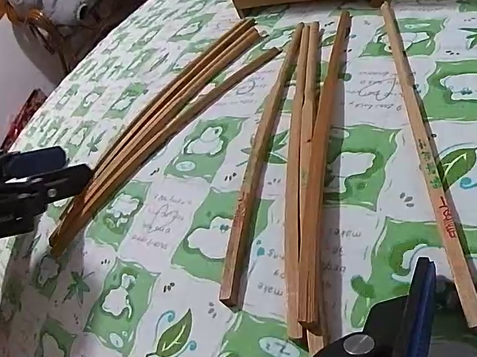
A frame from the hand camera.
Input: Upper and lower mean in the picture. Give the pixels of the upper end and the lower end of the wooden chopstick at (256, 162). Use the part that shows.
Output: (303, 24) and (228, 305)
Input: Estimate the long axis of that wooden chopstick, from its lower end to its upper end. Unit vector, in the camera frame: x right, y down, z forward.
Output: x=0.23, y=-0.77, z=0.59
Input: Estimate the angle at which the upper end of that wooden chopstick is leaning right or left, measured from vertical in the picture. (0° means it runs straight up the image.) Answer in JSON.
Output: {"direction": "right", "degrees": 15}
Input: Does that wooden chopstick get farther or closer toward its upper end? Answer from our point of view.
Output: farther
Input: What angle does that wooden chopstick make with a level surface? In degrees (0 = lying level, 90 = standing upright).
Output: 1 degree
